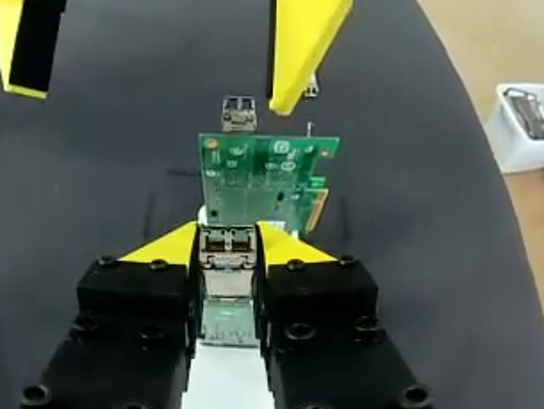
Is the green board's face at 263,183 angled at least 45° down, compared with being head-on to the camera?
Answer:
Yes.
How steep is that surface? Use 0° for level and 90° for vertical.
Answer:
87°.
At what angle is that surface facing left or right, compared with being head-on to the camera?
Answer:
0°.
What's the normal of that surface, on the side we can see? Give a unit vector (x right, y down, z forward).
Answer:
(0.01, 0.85, -0.53)
